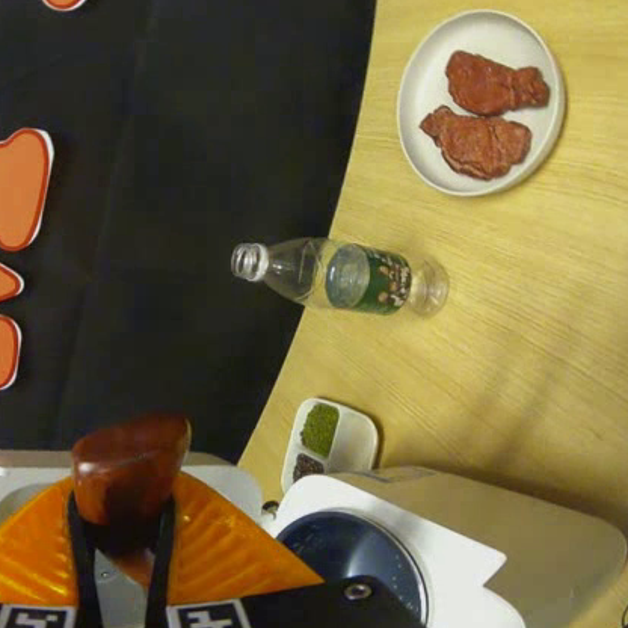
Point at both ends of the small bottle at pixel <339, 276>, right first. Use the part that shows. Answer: <447, 293> and <231, 260>
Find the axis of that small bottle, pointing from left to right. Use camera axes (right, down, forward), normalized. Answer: (0.84, 0.11, 0.54)
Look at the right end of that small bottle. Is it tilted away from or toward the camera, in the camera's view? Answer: away
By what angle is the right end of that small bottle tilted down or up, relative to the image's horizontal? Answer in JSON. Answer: {"direction": "down", "degrees": 9}
